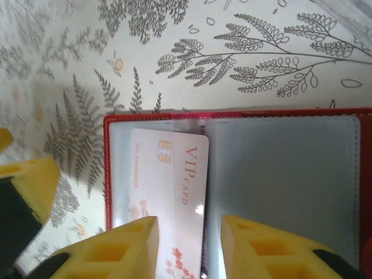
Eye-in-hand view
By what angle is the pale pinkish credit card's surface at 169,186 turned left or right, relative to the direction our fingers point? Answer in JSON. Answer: {"direction": "left", "degrees": 38}
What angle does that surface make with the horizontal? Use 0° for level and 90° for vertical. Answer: 2°
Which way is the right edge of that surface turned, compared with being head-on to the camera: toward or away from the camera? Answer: Toward
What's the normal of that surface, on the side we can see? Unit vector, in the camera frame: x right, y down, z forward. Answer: x=-0.58, y=0.05, z=-0.81
